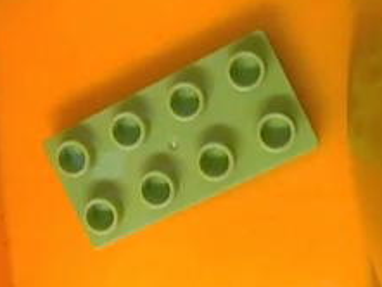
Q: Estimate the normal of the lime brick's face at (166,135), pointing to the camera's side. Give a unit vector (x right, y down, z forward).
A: x=-0.14, y=0.09, z=-0.99
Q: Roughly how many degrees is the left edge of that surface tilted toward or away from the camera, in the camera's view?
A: Away by 10°.
